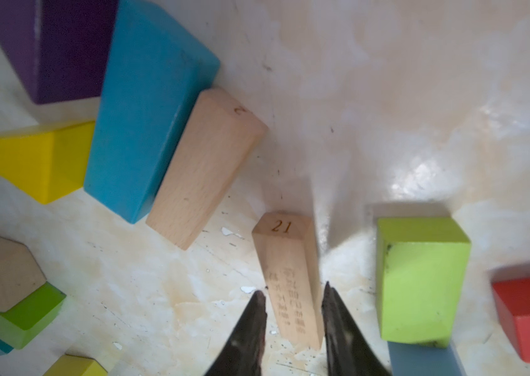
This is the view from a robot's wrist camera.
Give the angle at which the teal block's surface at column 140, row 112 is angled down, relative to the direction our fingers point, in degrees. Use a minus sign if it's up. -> 1
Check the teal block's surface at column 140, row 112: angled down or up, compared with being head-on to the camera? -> Down.
